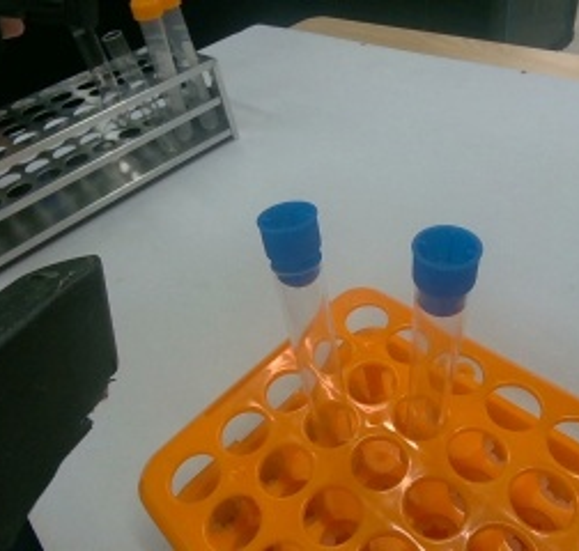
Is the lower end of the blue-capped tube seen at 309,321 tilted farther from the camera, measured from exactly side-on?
yes

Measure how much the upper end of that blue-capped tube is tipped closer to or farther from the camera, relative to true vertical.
farther from the camera by 4°

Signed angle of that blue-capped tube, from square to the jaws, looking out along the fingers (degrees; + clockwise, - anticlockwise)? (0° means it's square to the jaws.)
-9

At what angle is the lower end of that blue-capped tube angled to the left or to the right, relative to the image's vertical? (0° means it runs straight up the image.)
to the right by 12°

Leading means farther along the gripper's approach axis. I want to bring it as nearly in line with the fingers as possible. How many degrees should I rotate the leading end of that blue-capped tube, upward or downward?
turn it upward by 69°

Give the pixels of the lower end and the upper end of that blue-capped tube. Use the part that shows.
336,444 and 283,202

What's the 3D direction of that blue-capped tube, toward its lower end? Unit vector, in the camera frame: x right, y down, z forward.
(0.18, 0.77, 0.61)

